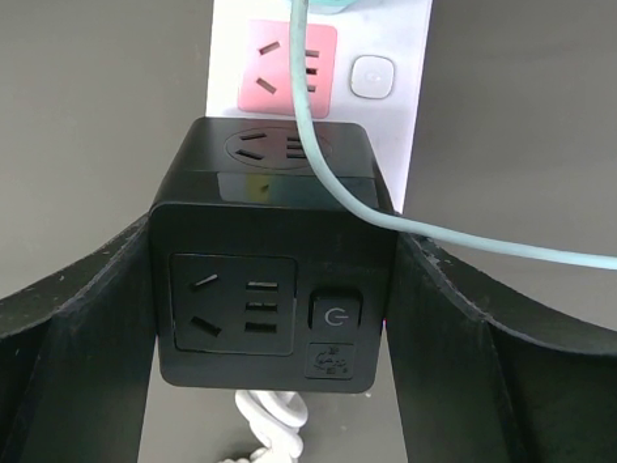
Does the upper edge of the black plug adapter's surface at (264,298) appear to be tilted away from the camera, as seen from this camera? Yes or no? no
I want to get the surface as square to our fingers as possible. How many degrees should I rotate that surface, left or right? turn it 1° right
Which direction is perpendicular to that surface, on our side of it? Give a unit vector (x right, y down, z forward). [0.03, 0.50, -0.87]
